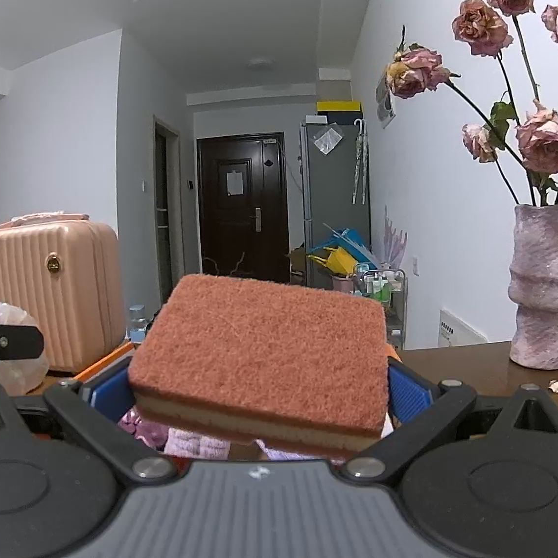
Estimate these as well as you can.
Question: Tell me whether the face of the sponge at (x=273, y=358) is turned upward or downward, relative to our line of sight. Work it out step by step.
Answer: Normal (right, down, forward): (0.08, -0.77, -0.63)
Result: Up.

